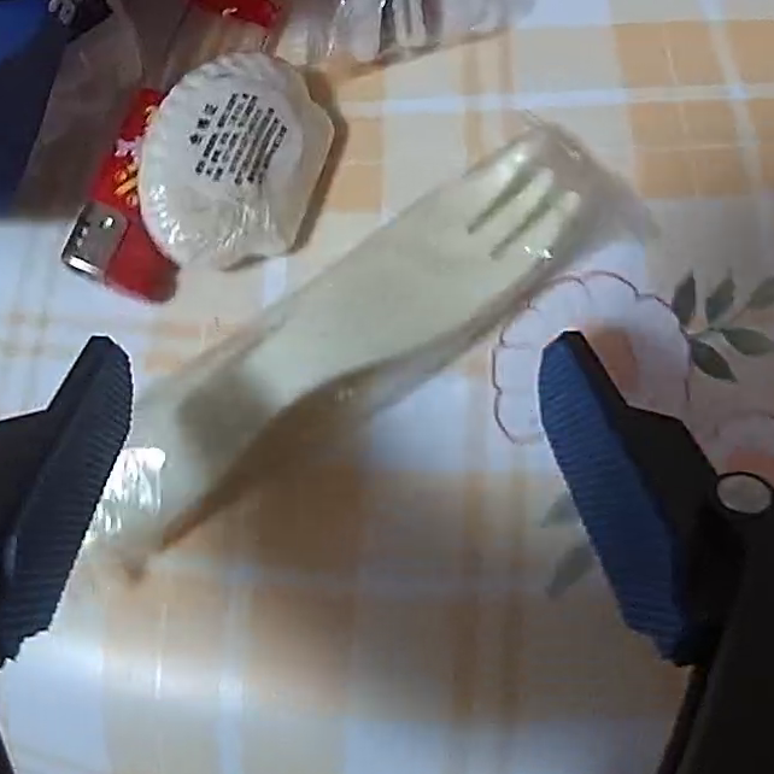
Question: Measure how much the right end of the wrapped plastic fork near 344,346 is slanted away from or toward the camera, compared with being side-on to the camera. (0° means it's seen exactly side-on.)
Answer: Toward by 3°

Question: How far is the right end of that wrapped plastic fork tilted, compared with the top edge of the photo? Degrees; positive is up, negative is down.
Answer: 36

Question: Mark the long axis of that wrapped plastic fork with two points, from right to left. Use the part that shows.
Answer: 600,147 and 78,528

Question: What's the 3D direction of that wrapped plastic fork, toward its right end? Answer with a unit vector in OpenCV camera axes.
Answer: (0.80, -0.60, -0.03)

